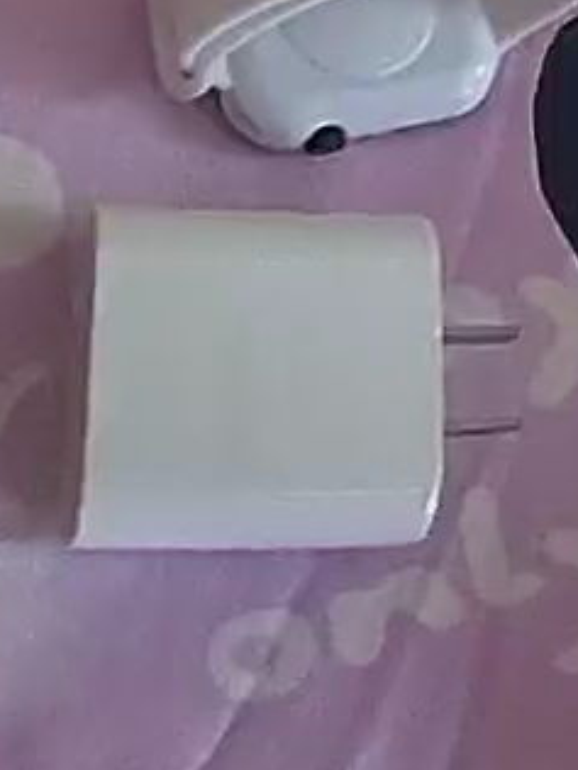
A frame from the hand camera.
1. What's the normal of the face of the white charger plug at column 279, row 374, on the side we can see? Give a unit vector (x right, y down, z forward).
[0.27, -0.13, -0.95]
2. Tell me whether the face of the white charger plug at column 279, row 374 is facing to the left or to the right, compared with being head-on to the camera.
Right.
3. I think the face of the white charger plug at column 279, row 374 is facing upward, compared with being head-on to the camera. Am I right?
Yes.
